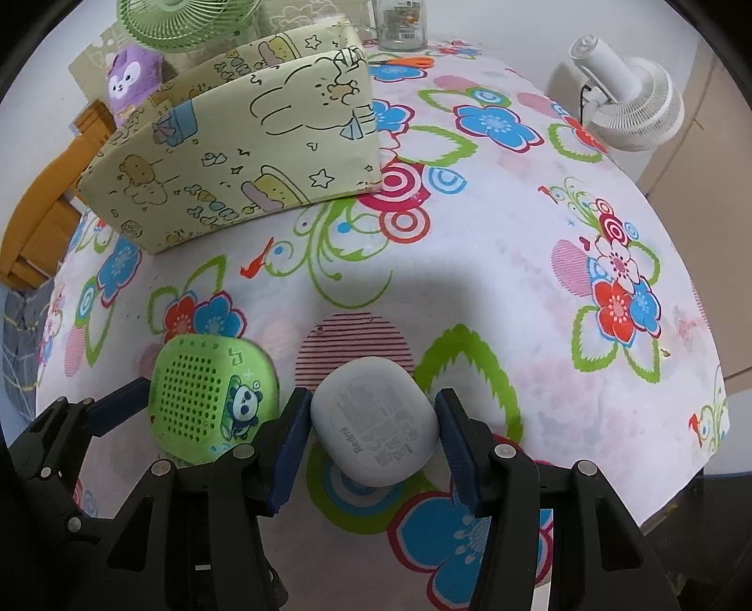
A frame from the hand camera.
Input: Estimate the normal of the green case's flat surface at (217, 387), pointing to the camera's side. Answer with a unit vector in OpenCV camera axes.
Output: [-0.12, -0.40, -0.91]
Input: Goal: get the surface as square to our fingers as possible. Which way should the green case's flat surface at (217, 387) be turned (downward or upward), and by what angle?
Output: turn it 35 degrees down
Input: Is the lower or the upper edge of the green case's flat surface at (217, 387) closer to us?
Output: lower
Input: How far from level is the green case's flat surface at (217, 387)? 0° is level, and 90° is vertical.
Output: 1 degree
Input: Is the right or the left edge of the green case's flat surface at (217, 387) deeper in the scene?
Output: left
